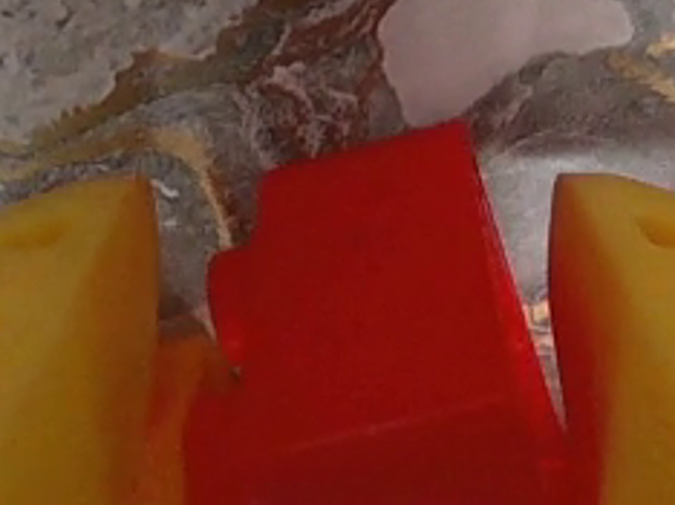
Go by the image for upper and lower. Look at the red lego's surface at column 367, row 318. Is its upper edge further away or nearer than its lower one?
further away
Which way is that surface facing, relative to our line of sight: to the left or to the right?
left
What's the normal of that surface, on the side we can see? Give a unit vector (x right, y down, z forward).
(-0.26, -0.73, -0.63)
